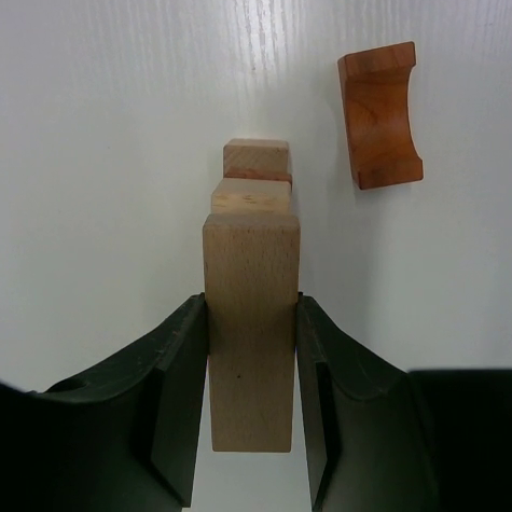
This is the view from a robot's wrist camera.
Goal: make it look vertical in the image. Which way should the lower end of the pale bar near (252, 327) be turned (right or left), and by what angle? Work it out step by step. Ends: lower (248, 451); upper (255, 213)
Result: Turn it right by 2 degrees
